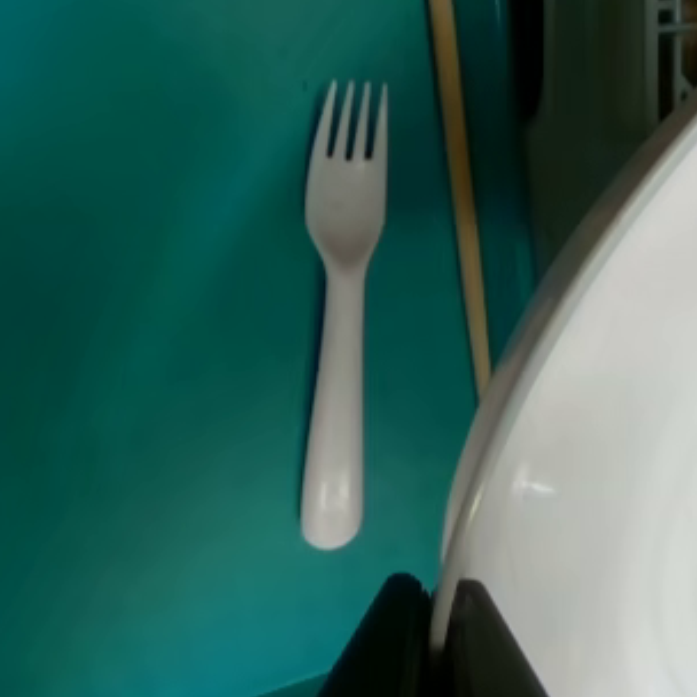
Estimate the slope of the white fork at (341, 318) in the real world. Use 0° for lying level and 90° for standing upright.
2°
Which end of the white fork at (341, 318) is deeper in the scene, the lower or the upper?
lower
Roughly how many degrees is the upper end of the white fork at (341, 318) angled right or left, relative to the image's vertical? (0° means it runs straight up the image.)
right by 2°
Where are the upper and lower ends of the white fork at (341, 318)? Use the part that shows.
(349, 83) and (335, 549)
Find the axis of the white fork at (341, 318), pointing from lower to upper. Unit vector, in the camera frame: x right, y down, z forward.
[0.03, -0.96, -0.28]
